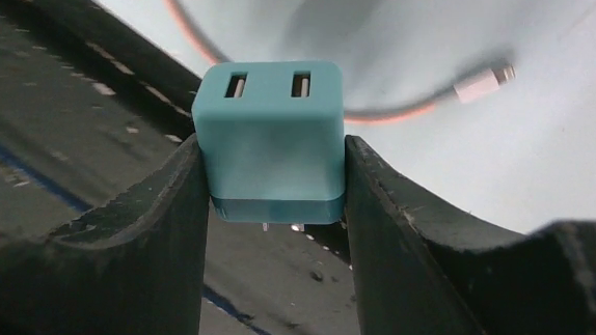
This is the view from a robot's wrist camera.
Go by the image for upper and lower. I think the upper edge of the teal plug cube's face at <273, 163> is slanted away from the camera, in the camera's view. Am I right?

no

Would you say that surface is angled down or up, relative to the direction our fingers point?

up

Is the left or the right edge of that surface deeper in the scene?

left

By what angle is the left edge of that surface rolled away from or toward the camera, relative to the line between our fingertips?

away by 6 degrees

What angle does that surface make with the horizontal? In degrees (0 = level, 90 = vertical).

14 degrees

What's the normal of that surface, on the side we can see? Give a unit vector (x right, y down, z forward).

(-0.08, 0.65, -0.75)

